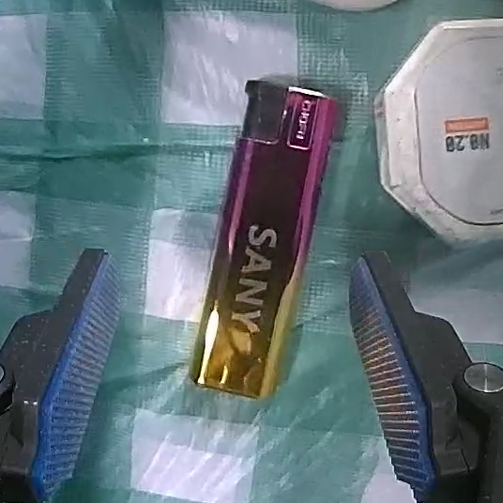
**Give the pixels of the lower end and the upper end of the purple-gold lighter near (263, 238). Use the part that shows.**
(231, 395) and (293, 79)

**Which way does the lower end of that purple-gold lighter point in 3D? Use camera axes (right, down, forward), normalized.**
[-0.19, 0.96, 0.20]

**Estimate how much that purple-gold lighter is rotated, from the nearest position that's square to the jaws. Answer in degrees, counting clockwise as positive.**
11

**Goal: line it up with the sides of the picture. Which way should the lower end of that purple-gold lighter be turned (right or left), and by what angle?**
Turn it right by 11 degrees.

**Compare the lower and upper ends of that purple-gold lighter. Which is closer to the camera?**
Upper.

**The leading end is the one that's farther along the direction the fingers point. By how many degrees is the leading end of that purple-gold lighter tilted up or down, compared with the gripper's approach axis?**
Up by 74 degrees.

